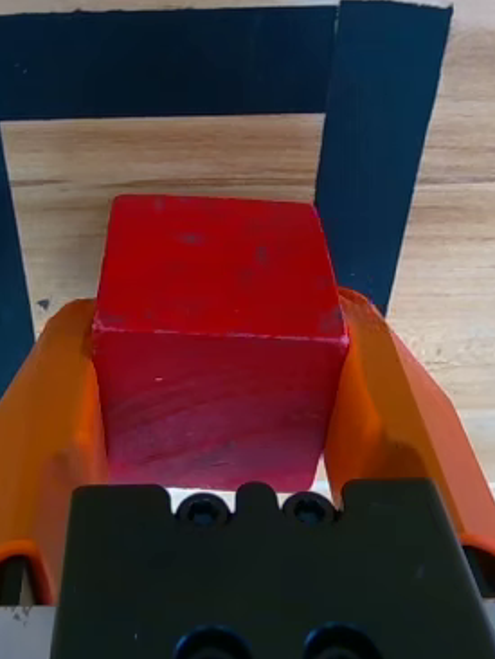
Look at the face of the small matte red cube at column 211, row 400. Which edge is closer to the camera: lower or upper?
The upper edge.

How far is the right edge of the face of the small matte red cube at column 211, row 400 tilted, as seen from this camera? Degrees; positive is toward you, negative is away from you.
-1

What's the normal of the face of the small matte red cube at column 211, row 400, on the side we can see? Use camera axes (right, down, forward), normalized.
(0.06, 0.63, -0.78)

